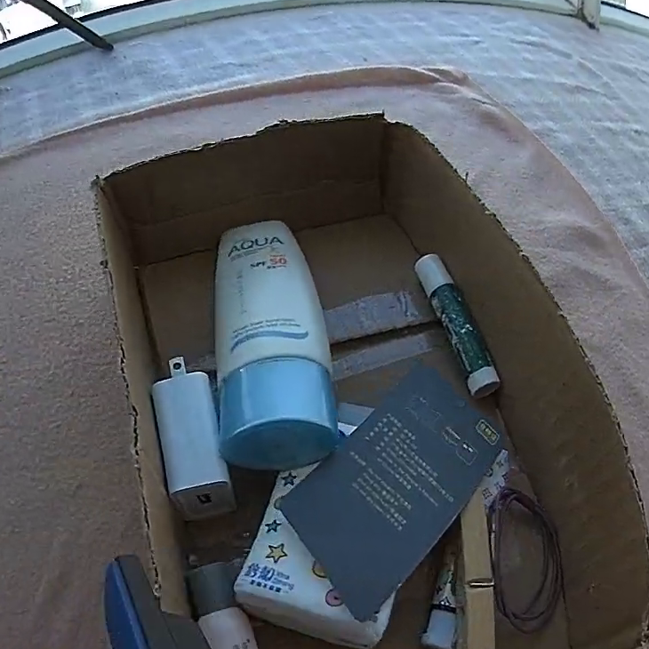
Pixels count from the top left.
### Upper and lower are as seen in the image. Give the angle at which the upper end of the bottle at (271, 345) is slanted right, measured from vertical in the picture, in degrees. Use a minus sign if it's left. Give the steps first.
Ends: upper (255, 222); lower (278, 469)
Result: -5

